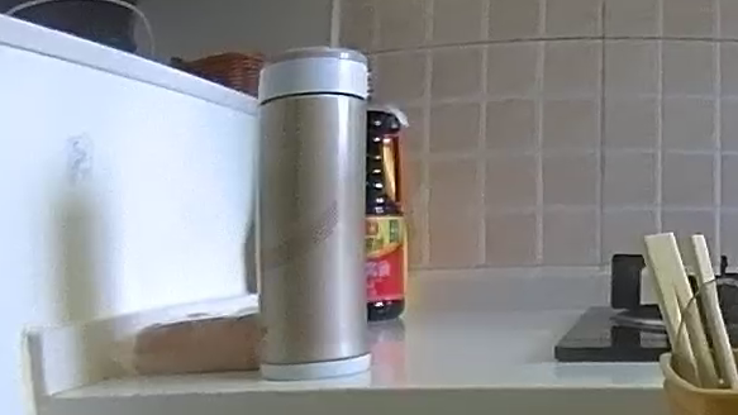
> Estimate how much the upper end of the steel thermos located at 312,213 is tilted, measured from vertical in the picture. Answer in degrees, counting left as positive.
1
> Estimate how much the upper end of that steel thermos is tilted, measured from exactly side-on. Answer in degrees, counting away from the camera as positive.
3
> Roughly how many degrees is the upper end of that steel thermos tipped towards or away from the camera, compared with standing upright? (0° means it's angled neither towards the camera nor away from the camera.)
0 degrees
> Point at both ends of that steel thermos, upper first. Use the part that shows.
315,47 and 319,379
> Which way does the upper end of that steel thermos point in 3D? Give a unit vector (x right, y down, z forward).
x=-0.03, y=-1.00, z=0.05
